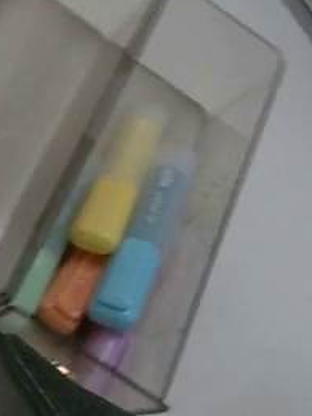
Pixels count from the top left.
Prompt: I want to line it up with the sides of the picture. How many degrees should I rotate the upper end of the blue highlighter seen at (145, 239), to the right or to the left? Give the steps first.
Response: Ends: upper (184, 147); lower (107, 326)
Result: Turn it 23 degrees left

